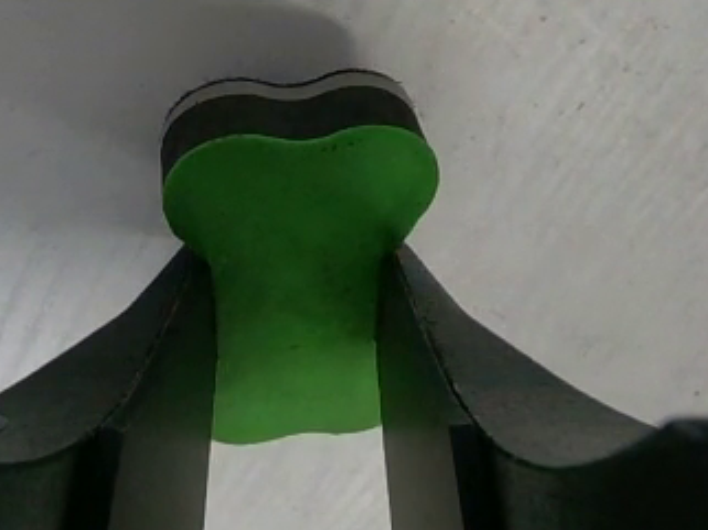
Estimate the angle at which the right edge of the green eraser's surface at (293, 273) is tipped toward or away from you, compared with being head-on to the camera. 7° away
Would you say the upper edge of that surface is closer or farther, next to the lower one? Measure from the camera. closer
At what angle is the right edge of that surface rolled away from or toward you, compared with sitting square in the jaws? 6° away
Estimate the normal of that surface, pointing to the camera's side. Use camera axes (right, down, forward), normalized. (0.14, 0.67, -0.73)
